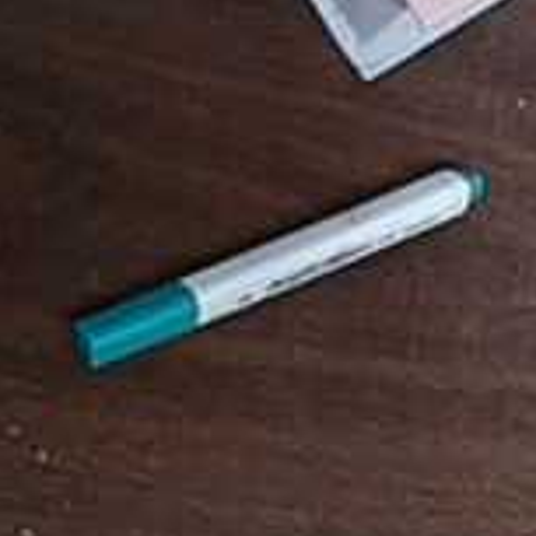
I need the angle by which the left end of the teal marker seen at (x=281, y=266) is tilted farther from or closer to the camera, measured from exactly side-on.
24 degrees closer to the camera
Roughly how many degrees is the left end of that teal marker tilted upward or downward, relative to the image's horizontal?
23 degrees downward
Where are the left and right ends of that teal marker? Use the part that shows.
(x=77, y=351) and (x=484, y=178)
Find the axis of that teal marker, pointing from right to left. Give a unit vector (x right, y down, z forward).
x=-0.85, y=0.36, z=-0.38
